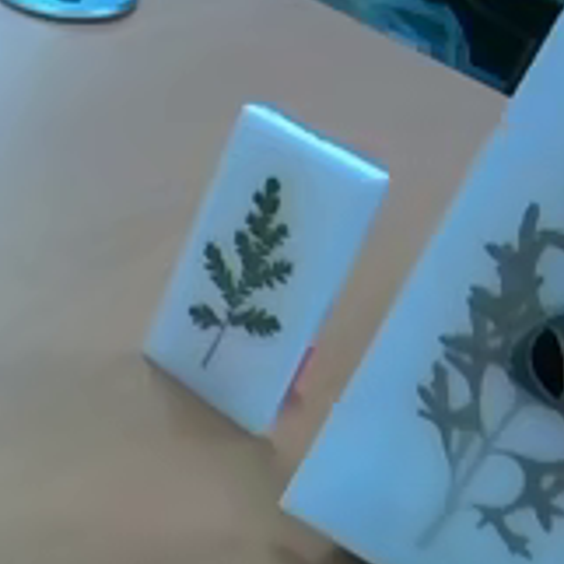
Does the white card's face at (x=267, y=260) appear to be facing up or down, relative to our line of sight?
Down
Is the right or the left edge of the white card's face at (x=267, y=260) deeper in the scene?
Left
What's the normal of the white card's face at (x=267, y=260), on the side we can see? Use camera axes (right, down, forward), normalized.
[-0.51, 0.22, -0.83]
